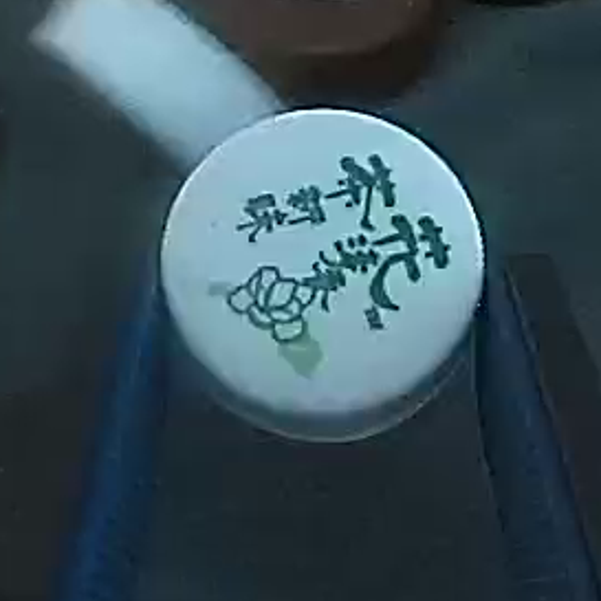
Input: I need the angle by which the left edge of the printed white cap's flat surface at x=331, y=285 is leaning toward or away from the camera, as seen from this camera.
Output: 4 degrees away
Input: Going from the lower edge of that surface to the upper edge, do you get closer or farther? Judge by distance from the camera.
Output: farther
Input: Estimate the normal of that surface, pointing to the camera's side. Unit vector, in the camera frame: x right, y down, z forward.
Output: (-0.08, -0.33, -0.94)
